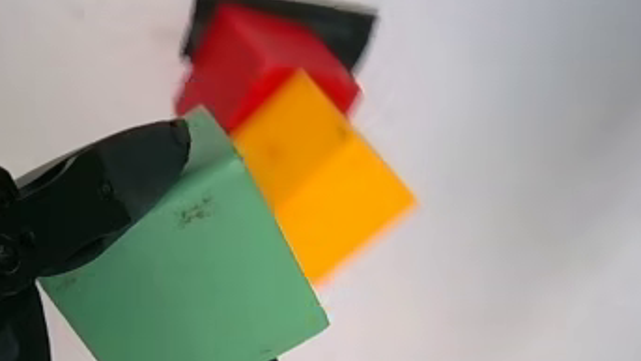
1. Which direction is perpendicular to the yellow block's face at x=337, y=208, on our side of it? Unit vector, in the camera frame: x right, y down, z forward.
[0.38, 0.46, -0.80]
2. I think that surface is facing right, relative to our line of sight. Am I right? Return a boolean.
True
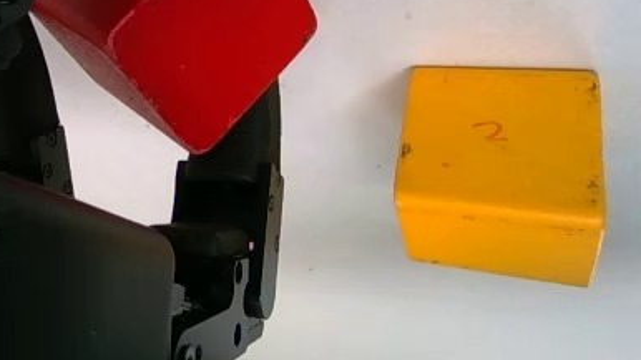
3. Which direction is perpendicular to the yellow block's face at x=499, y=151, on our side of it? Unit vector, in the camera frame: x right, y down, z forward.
[-0.17, -0.49, -0.86]
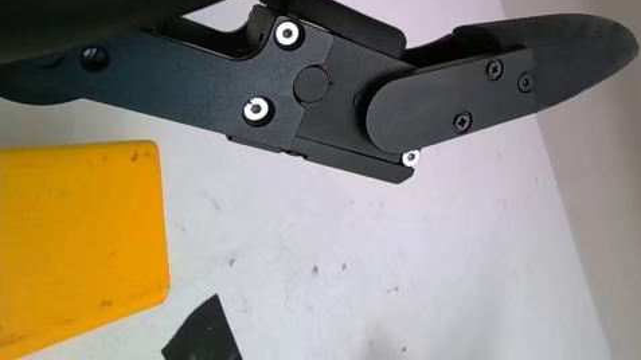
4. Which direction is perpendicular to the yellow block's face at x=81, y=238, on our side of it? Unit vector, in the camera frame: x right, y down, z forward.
[0.78, -0.06, -0.62]
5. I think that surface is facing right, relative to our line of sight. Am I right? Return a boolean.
True
